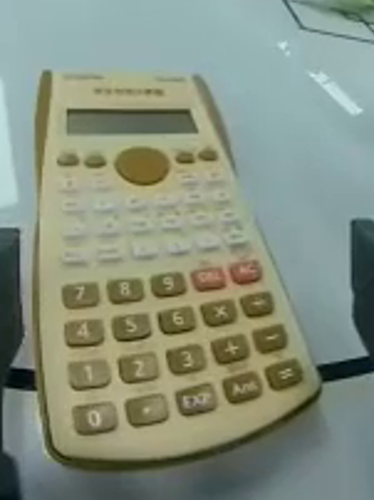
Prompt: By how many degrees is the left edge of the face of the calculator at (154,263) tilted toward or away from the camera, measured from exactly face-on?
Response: 6° toward

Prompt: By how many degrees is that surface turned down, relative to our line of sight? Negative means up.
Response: -26

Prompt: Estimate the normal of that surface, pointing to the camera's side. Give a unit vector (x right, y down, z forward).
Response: x=0.15, y=-0.47, z=-0.87

